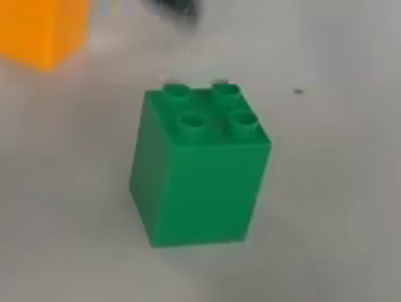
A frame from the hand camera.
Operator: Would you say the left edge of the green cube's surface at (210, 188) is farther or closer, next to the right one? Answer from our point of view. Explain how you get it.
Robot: Normal (right, down, forward): x=0.27, y=0.55, z=-0.79
Result: Closer
